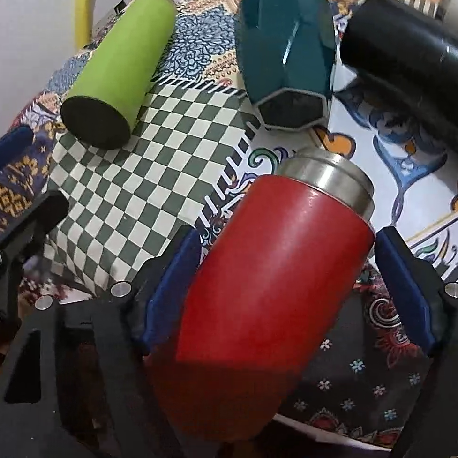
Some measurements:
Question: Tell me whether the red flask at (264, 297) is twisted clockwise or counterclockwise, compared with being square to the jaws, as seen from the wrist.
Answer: Clockwise.

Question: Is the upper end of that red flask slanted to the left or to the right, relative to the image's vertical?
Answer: To the right.

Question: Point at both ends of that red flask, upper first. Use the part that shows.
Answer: (339, 155) and (182, 430)

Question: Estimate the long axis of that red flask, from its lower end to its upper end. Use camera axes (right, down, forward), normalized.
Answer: [0.51, -0.86, 0.06]

